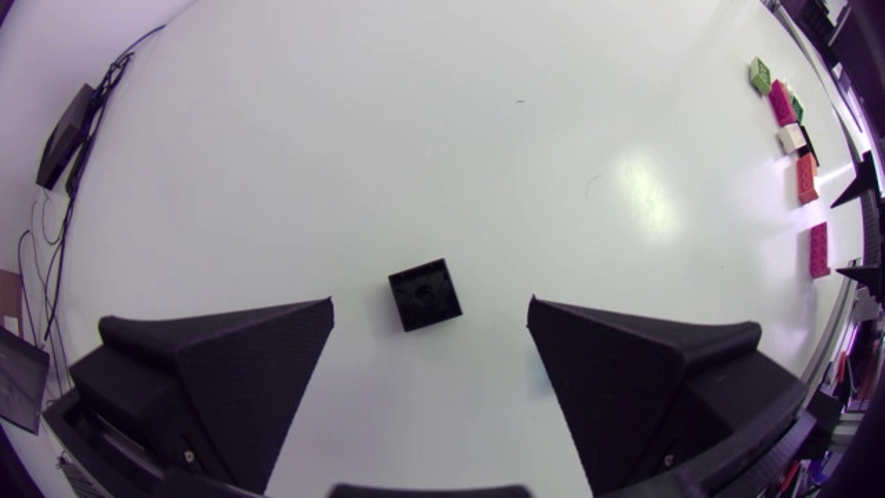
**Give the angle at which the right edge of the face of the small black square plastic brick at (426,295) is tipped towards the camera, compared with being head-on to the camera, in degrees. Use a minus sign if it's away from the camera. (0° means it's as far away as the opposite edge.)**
5

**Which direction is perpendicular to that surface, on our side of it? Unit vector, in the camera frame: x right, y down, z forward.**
(-0.04, -0.15, -0.99)

